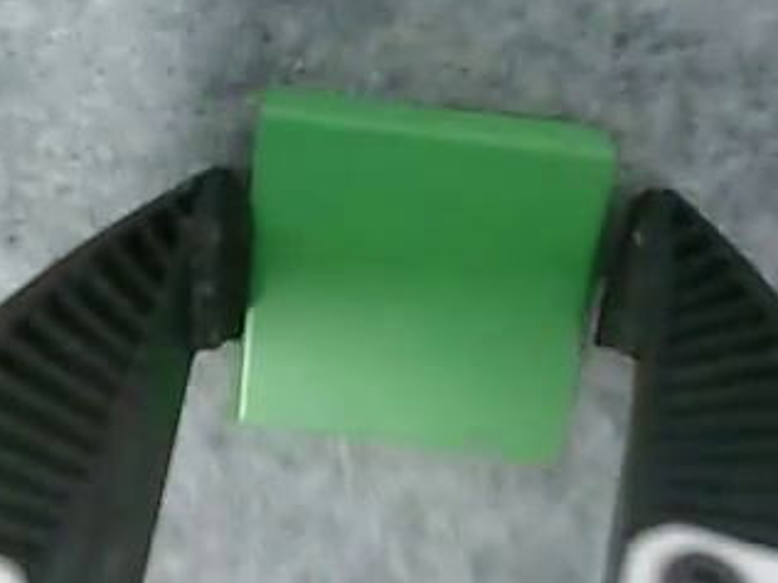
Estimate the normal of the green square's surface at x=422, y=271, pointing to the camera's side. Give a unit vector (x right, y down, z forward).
[0.01, 0.49, -0.87]
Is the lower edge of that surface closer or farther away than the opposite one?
farther away
